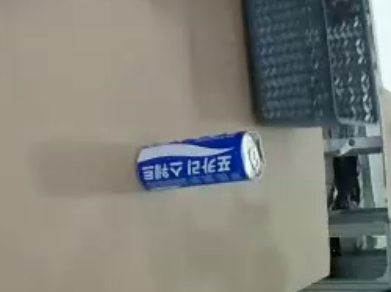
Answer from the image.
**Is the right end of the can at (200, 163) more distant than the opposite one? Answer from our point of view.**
No

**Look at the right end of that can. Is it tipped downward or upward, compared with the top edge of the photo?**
Upward

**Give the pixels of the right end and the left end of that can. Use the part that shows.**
(263, 153) and (137, 174)

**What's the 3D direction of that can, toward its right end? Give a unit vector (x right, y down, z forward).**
[0.87, -0.16, -0.47]

